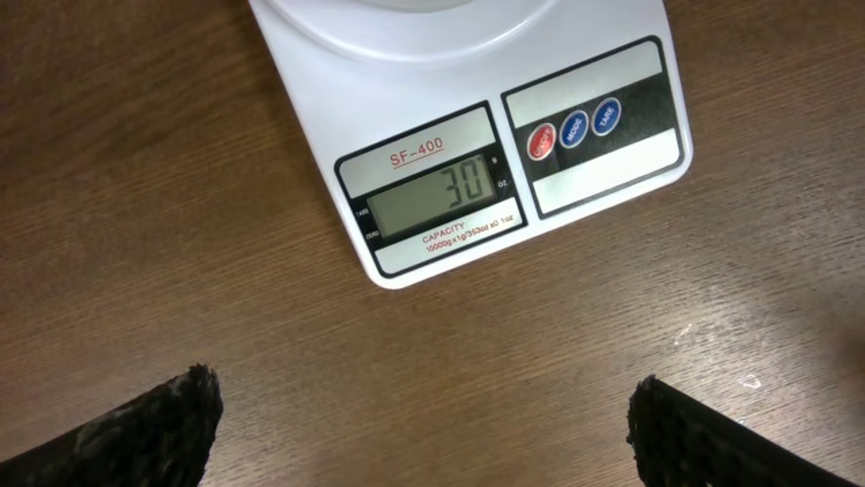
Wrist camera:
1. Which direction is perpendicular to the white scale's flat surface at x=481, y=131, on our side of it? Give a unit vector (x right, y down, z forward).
(0.07, 0.26, -0.96)
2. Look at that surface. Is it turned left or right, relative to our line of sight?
Right.
